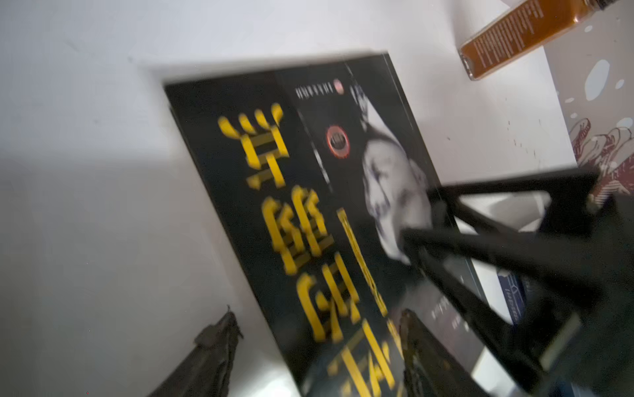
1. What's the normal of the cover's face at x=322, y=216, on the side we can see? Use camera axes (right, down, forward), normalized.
x=0.47, y=-0.18, z=-0.86
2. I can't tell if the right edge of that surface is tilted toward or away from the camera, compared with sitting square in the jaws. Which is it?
away
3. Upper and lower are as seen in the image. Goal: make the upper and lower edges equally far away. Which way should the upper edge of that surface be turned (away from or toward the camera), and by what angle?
turn it 7 deg toward the camera
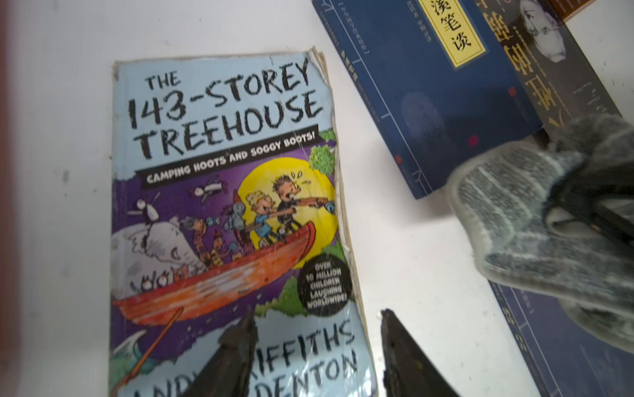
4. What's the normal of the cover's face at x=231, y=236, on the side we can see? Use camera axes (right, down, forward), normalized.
x=0.15, y=-0.17, z=-0.97
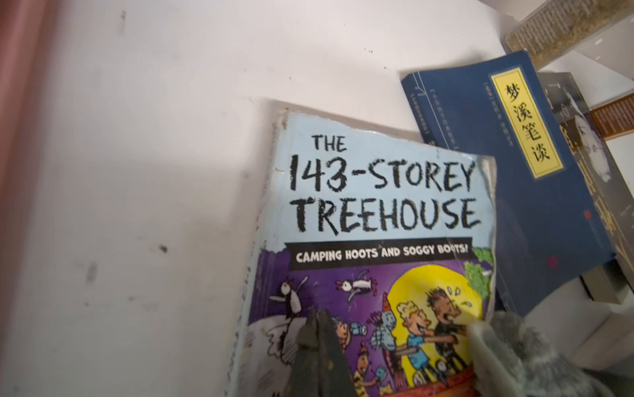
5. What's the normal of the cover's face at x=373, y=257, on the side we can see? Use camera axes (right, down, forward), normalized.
x=0.26, y=-0.15, z=-0.95
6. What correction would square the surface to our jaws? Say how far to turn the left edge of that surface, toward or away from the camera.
turn it 15 deg away from the camera
